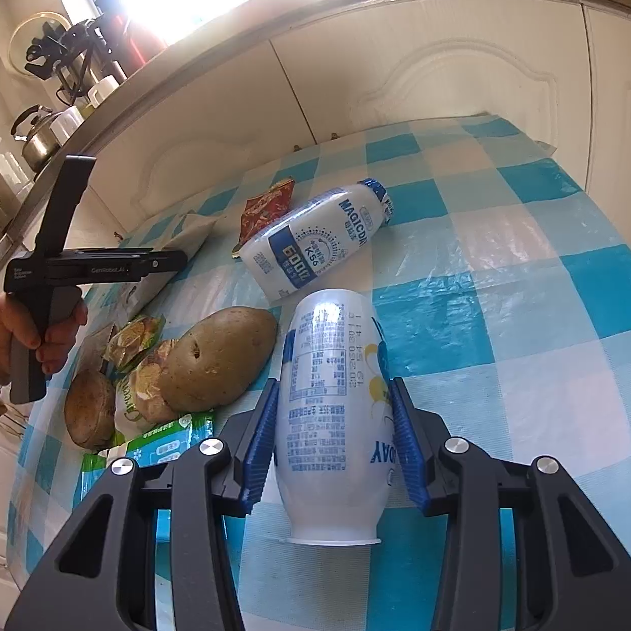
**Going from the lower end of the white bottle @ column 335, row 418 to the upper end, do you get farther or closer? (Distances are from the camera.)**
Farther.

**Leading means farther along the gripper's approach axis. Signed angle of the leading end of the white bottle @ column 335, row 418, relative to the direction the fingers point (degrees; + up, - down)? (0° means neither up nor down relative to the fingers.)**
43

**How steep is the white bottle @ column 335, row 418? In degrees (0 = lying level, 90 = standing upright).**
8 degrees.

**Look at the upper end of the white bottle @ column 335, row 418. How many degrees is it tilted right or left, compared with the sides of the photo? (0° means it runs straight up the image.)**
Left by 3 degrees.

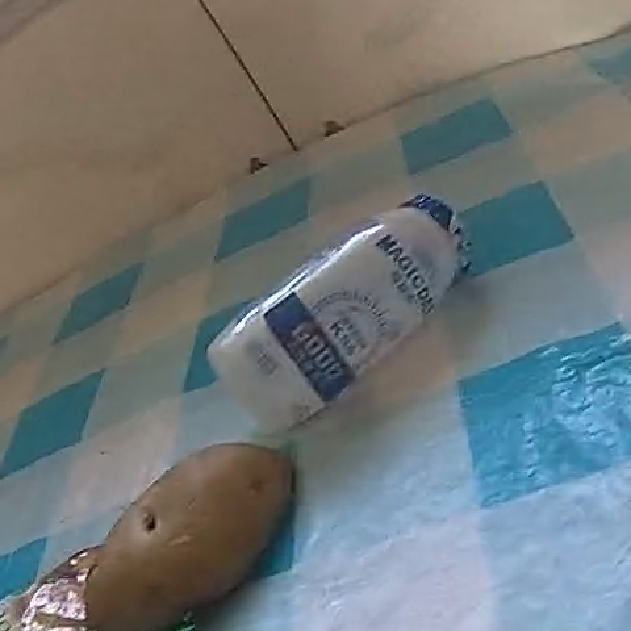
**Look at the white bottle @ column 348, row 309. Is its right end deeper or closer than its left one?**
Deeper.

